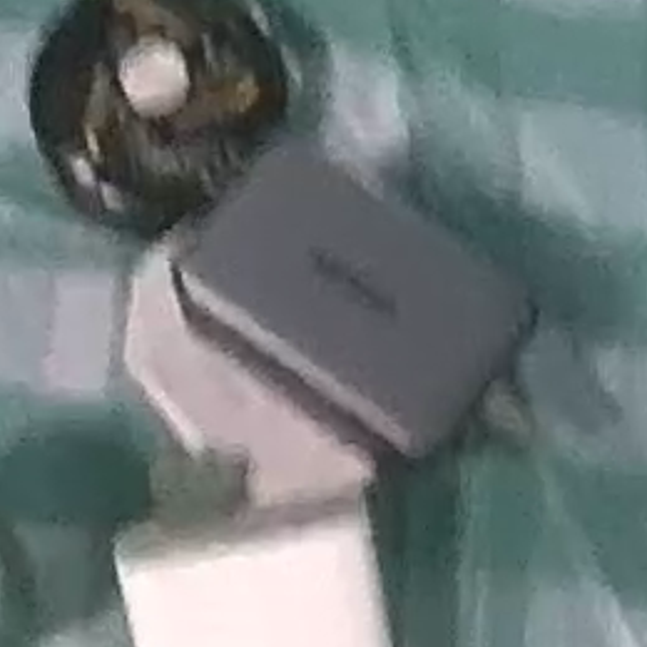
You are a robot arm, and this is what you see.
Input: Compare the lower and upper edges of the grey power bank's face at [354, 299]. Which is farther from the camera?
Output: upper
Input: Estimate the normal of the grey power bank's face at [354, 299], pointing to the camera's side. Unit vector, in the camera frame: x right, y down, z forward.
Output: (0.04, -0.25, -0.97)
